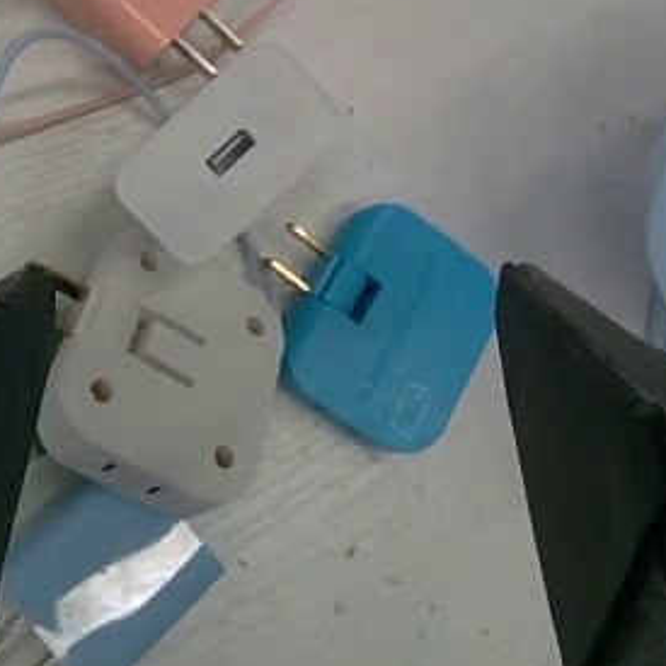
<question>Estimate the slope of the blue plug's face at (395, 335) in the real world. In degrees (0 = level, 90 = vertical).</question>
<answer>1°</answer>
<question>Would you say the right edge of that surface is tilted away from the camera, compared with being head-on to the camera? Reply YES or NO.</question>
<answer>YES</answer>
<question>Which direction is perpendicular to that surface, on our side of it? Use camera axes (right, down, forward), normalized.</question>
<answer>(0.38, -0.03, -0.92)</answer>
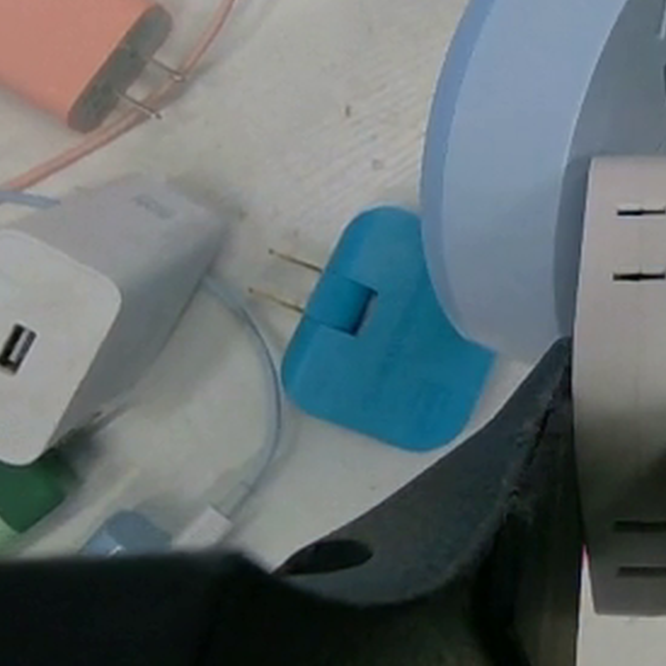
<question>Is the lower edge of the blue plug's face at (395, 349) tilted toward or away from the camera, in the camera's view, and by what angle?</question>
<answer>3° away</answer>
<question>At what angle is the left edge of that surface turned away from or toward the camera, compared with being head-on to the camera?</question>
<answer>2° away</answer>
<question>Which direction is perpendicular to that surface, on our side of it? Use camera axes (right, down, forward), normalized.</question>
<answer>(-0.09, 0.03, -1.00)</answer>
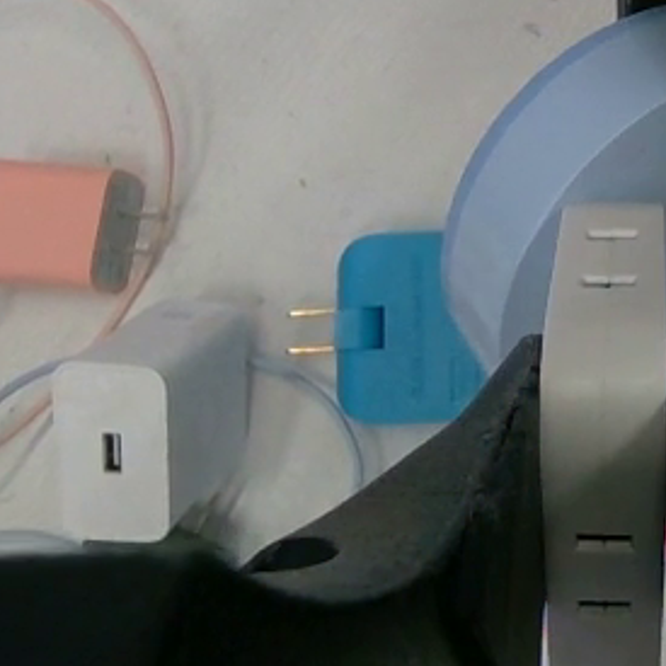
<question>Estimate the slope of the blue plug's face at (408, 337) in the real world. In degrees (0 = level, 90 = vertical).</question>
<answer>0°</answer>
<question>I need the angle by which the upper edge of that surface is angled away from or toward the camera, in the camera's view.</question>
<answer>4° away</answer>
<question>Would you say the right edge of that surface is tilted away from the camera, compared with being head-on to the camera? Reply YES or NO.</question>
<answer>NO</answer>
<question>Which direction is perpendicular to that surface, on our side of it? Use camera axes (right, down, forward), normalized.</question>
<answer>(-0.28, -0.07, -0.96)</answer>
